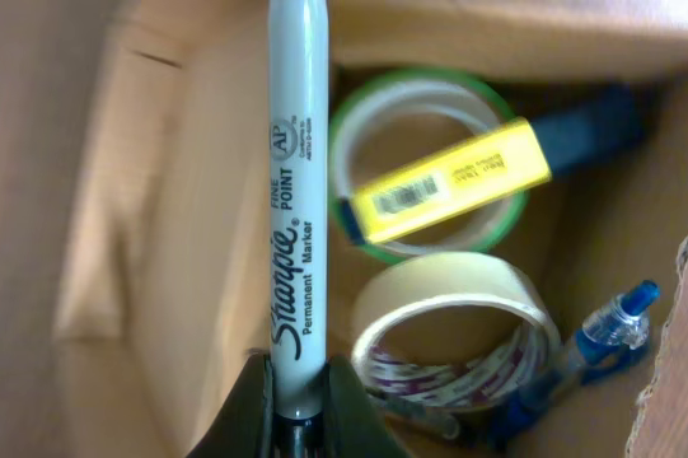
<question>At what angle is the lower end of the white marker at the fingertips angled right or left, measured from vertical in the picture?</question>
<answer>0 degrees.</answer>
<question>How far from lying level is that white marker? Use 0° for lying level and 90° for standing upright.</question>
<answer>4 degrees.</answer>
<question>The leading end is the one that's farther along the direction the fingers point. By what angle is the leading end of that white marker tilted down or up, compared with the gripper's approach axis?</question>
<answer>Up by 72 degrees.</answer>
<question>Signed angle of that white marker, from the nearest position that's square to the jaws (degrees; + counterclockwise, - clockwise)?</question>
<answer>0</answer>
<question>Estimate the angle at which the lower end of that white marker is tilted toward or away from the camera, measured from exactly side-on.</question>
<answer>Away by 7 degrees.</answer>
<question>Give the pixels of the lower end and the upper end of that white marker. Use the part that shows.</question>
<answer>(298, 423) and (300, 0)</answer>
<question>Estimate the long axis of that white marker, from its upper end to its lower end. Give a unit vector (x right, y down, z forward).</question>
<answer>(-0.02, 0.99, 0.13)</answer>
